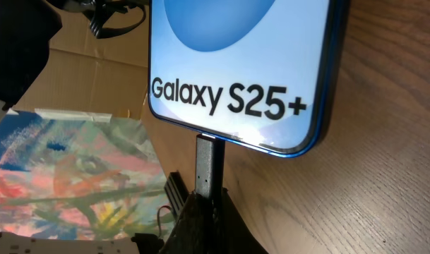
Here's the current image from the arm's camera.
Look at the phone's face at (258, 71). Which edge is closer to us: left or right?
right

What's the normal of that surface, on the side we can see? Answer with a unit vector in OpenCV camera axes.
(-0.53, 0.05, -0.85)

